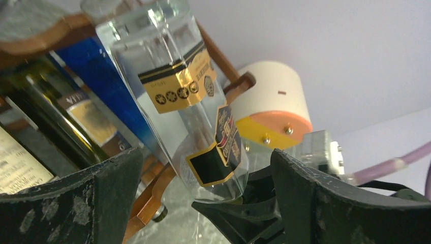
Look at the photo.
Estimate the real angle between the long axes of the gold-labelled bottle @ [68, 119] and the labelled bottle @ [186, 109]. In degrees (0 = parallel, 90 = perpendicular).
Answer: 20°
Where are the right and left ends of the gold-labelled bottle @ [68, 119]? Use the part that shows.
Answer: [112, 162] and [12, 66]
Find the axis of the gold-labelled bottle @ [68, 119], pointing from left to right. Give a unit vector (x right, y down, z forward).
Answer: x=0.62, y=0.75, z=0.24
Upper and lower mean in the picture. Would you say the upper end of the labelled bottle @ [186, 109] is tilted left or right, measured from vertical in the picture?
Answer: Left
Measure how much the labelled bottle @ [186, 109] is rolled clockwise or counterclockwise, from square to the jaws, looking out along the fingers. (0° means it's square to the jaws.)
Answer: 22° counterclockwise
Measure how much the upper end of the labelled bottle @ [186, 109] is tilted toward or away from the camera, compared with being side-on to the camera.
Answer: 25° toward
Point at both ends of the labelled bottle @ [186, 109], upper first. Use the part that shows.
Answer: [138, 7] and [229, 201]
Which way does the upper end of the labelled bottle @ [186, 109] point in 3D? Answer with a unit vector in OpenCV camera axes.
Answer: x=-0.34, y=-0.83, z=-0.44
